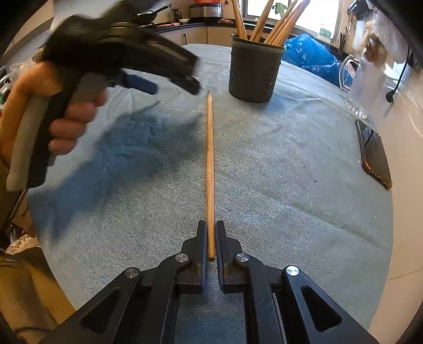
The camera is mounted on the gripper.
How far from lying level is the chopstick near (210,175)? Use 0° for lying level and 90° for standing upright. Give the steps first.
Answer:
Ends: upper (209,91); lower (210,259)
Axis, lower to upper (right, down, forward): x=-0.01, y=-0.83, z=0.55
Up: x=0.01, y=-0.56, z=-0.83
Result: 1 degree
